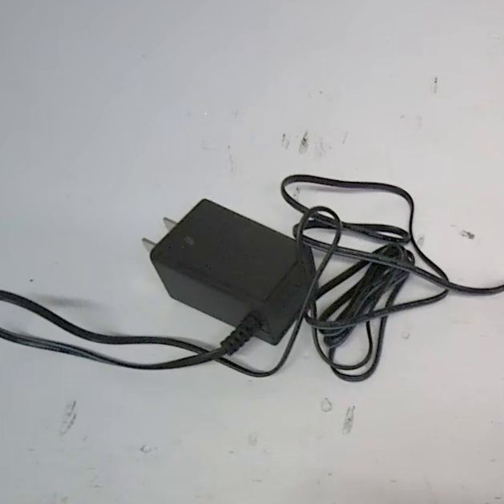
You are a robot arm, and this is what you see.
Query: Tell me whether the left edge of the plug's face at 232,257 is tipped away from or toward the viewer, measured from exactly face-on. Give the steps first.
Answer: Normal (right, down, forward): (-0.21, -0.66, -0.72)
Result: away from the viewer
